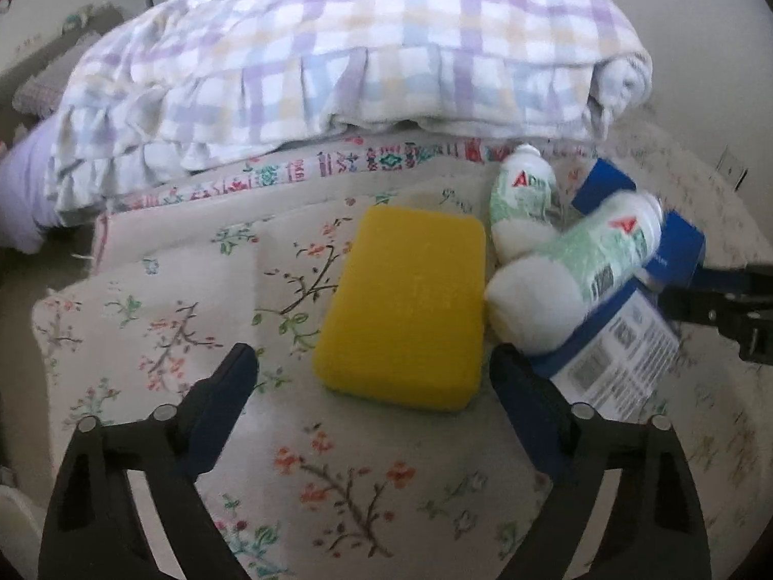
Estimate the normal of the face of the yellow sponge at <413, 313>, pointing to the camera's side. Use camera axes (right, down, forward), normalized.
x=0.02, y=-0.56, z=-0.83

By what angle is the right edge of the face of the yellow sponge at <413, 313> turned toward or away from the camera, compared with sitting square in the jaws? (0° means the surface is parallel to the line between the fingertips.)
1 degree toward

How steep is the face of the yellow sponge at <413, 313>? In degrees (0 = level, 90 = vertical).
1 degree

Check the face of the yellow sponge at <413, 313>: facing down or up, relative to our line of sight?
Up

